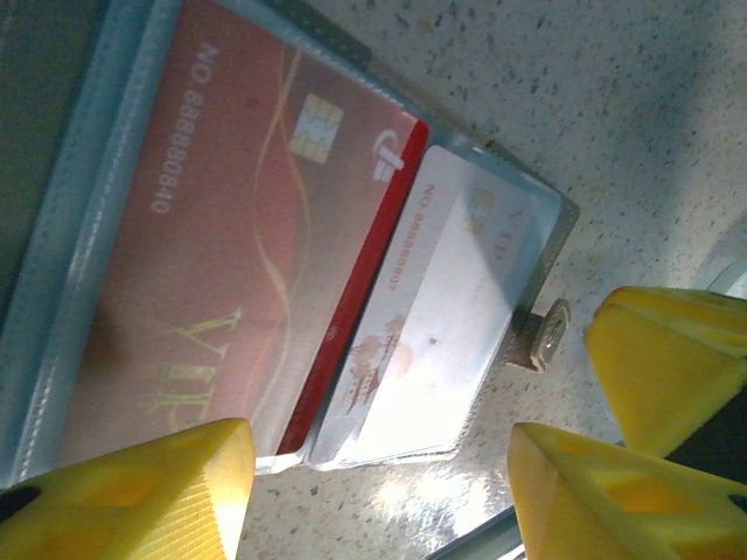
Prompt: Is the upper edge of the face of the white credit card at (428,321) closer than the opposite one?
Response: yep

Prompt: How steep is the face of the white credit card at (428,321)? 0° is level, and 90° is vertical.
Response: 1 degree

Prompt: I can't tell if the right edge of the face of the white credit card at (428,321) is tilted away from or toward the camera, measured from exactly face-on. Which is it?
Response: away

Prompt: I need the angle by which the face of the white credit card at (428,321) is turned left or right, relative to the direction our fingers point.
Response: right by 37 degrees

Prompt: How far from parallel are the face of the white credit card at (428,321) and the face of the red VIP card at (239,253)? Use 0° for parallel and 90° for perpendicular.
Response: 3 degrees

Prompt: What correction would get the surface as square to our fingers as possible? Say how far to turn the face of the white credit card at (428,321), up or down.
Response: turn it up by 1 degree

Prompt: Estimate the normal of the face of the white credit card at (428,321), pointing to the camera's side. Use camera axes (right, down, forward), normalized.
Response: x=0.58, y=0.37, z=-0.72

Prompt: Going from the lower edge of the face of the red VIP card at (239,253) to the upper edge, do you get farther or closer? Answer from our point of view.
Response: closer

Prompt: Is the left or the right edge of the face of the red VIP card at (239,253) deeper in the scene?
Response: right

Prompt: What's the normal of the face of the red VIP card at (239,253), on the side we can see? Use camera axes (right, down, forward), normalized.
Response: x=0.54, y=0.37, z=-0.75

